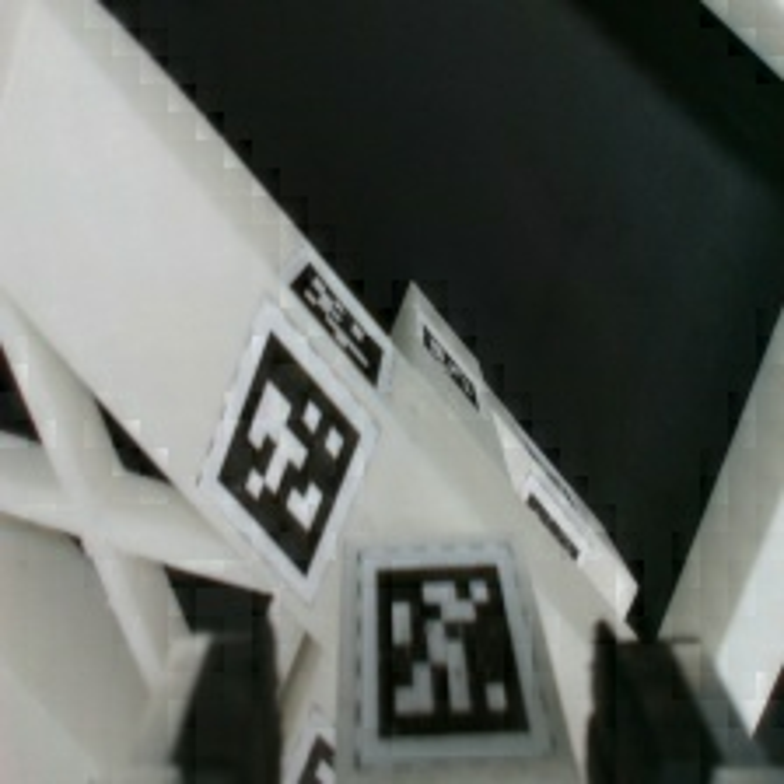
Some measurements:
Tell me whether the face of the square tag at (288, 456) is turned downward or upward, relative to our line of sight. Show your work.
Normal (right, down, forward): [-0.06, 0.22, -0.97]
Result: downward

